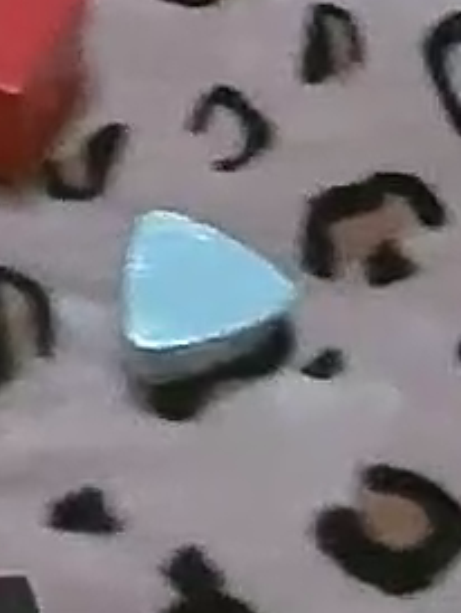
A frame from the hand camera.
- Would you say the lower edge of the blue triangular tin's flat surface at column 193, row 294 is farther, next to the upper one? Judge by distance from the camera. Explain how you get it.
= Normal (right, down, forward): x=0.15, y=-0.59, z=-0.79
Result: no
